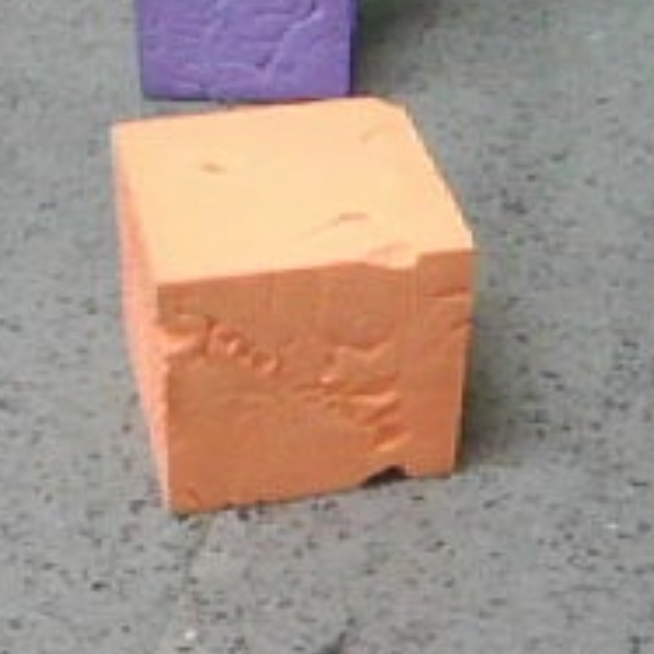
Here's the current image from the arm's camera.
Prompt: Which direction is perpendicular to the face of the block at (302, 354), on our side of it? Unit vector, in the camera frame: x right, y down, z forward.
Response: (0.24, 0.59, -0.77)

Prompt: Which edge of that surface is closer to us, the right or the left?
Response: Left

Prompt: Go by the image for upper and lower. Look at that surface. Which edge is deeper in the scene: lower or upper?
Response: Lower

